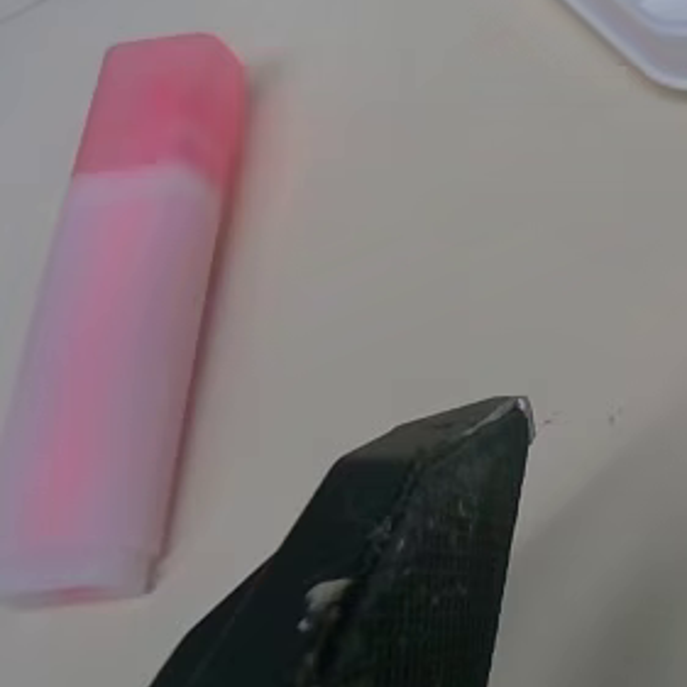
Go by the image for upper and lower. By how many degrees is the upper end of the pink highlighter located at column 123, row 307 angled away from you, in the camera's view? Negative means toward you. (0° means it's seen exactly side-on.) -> 29
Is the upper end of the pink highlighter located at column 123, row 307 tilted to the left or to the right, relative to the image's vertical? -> Right.
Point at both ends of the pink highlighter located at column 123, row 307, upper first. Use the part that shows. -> column 180, row 27 and column 64, row 600
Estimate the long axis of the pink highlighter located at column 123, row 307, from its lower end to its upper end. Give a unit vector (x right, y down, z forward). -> (0.07, -0.89, 0.44)
